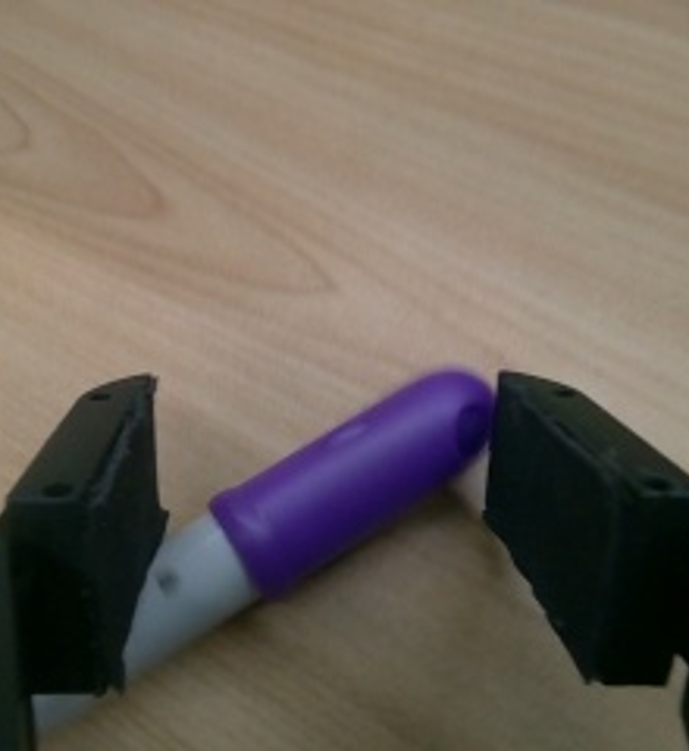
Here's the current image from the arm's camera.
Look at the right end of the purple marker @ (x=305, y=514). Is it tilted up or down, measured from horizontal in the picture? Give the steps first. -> Ends: right (x=490, y=389); left (x=113, y=643)
Result: Up.
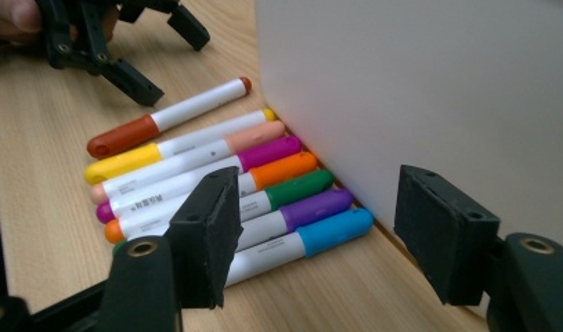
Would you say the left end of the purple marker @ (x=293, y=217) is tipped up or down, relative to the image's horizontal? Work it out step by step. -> Ends: left (x=233, y=240); right (x=351, y=194)
Result: Down.
